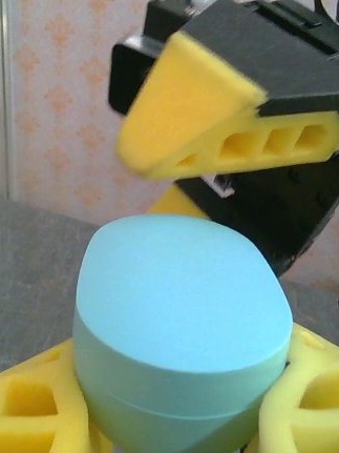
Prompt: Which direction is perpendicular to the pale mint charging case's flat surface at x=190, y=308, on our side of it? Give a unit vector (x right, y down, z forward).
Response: (0.11, -0.88, -0.47)

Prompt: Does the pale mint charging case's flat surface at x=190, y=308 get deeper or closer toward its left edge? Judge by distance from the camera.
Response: Closer

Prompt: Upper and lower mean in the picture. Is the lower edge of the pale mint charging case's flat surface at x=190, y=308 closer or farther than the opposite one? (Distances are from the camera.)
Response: Closer

